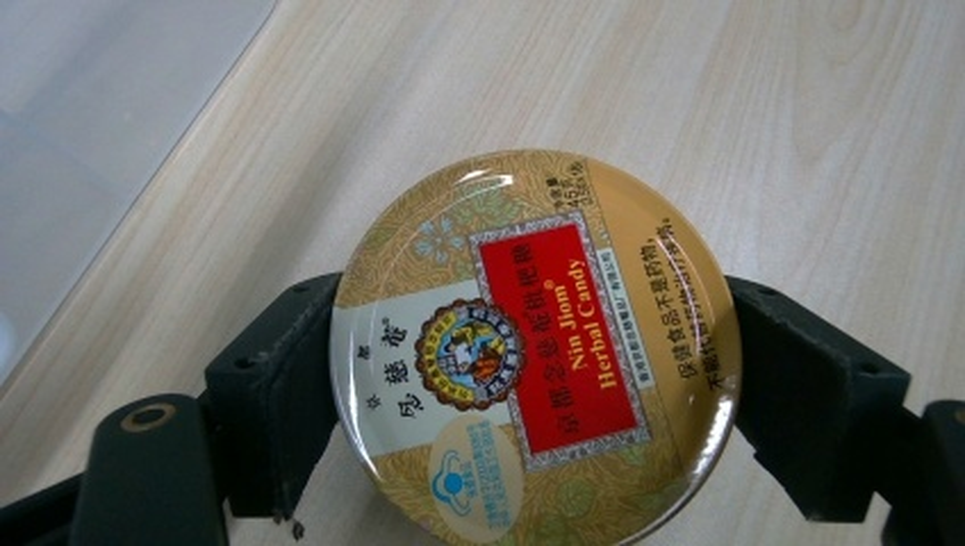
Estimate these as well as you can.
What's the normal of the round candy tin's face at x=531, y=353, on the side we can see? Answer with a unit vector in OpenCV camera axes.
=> [0.01, -0.17, -0.98]
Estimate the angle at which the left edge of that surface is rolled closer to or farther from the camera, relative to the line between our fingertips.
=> 0 degrees
